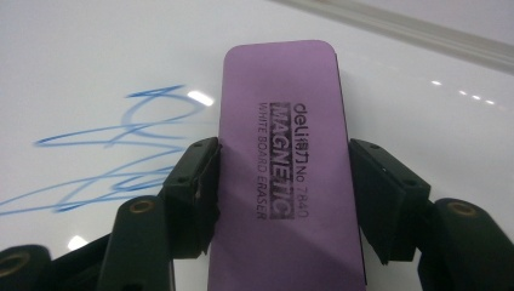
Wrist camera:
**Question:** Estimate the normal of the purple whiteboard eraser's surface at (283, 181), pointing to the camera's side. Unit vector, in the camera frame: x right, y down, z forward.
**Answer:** x=-0.10, y=-0.30, z=-0.95

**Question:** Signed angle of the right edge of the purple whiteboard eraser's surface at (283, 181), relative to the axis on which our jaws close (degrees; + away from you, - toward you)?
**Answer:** -6

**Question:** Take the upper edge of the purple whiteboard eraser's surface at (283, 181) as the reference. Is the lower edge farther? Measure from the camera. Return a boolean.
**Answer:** false

